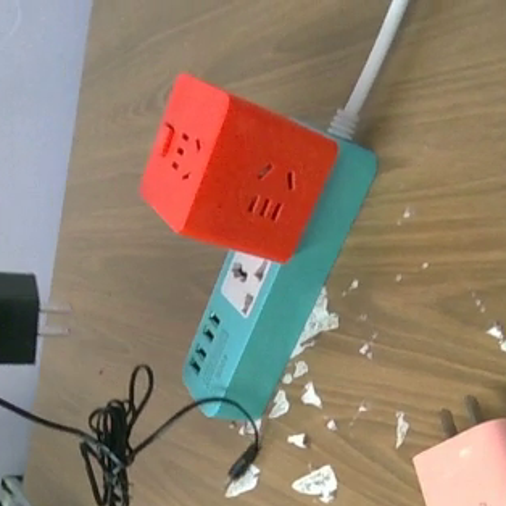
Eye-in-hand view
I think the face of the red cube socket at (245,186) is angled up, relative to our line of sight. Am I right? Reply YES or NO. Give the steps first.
Normal (right, down, forward): [0.42, 0.37, -0.83]
Result: NO

